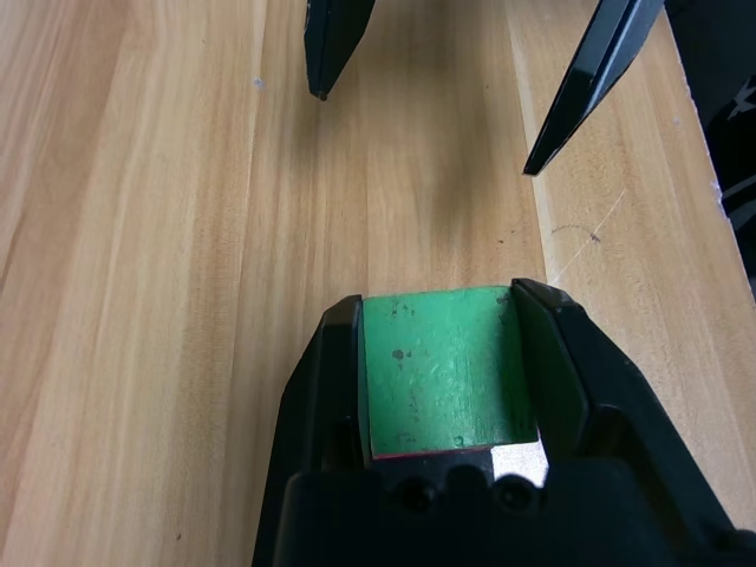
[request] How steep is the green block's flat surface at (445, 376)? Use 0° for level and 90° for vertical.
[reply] 1 deg
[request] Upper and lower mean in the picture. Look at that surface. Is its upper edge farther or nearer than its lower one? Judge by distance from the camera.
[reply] farther
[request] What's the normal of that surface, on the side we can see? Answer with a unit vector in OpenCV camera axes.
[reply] x=-0.03, y=-0.34, z=-0.94
